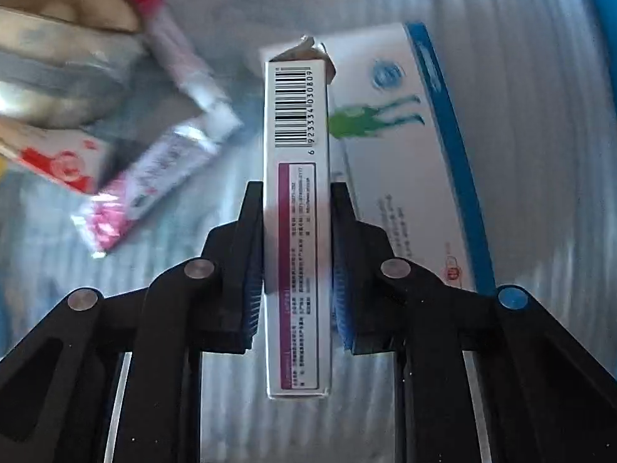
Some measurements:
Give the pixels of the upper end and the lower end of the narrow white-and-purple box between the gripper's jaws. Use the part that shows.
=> 294,44 and 297,398
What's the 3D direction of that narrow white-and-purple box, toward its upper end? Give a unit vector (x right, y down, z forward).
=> x=-0.01, y=-1.00, z=0.00
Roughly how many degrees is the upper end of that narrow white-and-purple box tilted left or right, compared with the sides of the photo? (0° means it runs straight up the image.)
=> 1° left.
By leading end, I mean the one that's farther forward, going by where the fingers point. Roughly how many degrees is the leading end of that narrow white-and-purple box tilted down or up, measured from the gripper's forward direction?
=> 55° up.
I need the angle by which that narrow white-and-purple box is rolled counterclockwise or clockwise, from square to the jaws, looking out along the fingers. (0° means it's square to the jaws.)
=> 1° counterclockwise.
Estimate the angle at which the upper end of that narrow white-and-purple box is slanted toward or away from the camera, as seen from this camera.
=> 2° away from the camera.
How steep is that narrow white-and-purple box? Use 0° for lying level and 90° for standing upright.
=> 1°.
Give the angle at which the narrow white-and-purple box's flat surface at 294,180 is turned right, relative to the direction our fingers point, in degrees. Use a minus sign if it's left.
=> -3
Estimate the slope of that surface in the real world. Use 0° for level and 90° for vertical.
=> 3°.
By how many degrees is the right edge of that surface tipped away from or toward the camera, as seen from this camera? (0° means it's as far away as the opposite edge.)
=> 3° toward the camera.
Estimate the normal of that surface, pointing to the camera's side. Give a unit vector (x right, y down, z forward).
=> x=-0.01, y=0.01, z=-1.00
